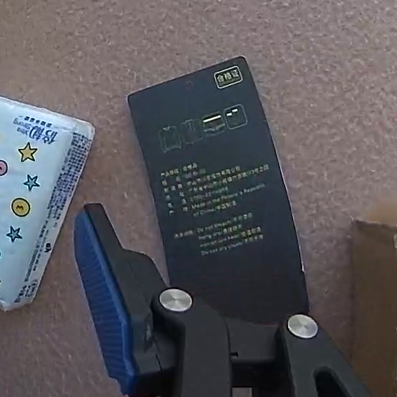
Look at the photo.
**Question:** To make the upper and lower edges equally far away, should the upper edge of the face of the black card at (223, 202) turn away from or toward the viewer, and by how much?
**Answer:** Turn it 1 degree toward the viewer

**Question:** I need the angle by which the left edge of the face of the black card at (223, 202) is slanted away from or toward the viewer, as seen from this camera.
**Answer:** 4 degrees away

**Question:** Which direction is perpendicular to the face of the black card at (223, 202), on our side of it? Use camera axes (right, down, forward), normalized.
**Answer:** [-0.12, -0.03, -0.99]

